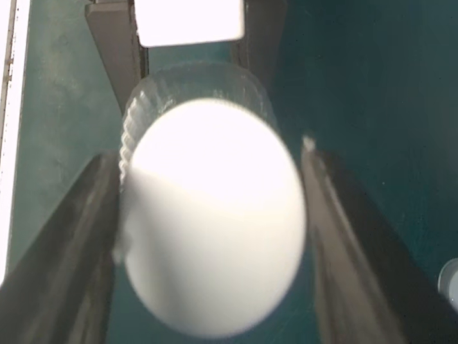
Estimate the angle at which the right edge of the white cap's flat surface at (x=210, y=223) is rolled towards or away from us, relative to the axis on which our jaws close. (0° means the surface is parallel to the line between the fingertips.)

0 degrees.

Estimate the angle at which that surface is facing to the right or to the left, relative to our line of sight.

1 degree right.

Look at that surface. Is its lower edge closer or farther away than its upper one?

Farther away.

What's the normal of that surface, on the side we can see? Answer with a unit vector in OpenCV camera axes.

x=0.05, y=0.37, z=-0.93

